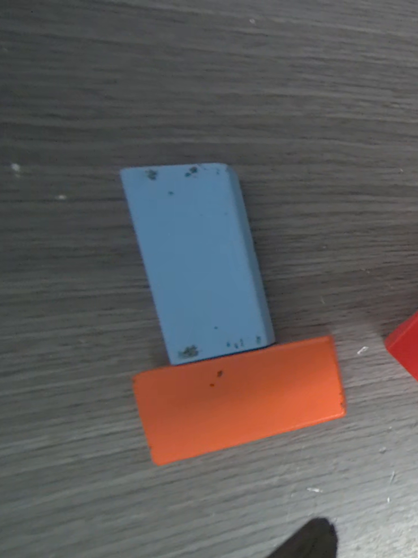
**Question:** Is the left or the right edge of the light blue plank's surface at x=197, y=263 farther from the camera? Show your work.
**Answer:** Normal (right, down, forward): (-0.31, -0.04, -0.95)
Result: Left.

